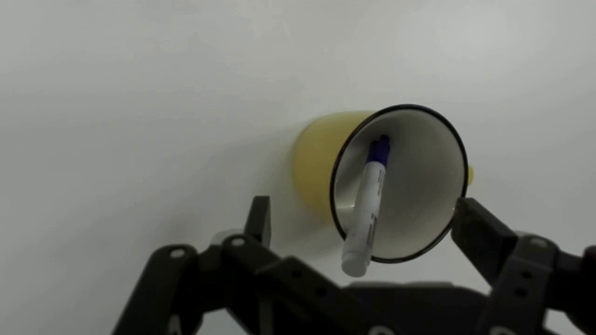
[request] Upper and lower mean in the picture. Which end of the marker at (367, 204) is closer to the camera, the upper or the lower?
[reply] Lower
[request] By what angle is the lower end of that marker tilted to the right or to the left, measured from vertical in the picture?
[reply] 12 deg left
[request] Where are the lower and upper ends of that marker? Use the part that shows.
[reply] (351, 276) and (382, 135)
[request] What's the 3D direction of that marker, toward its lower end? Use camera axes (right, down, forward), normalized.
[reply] (-0.30, 0.56, -0.77)
